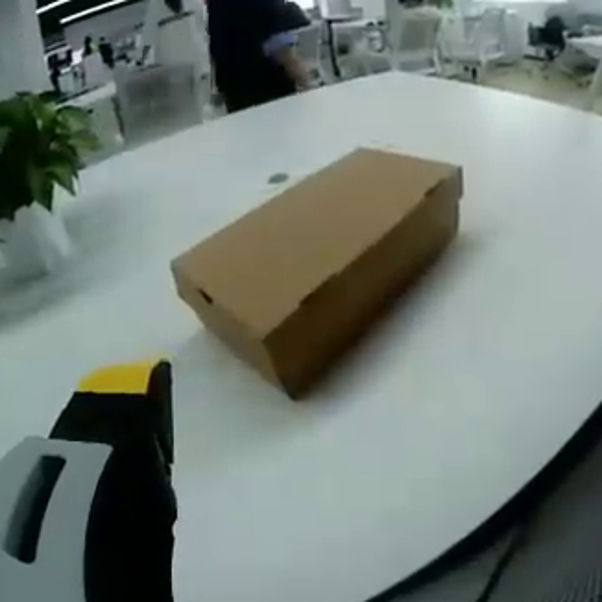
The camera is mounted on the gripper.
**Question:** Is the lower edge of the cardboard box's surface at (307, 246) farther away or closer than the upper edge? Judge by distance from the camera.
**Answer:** closer

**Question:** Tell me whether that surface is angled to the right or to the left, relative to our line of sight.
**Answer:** to the left

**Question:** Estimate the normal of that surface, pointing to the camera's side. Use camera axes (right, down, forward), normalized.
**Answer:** (-0.22, -0.70, -0.68)

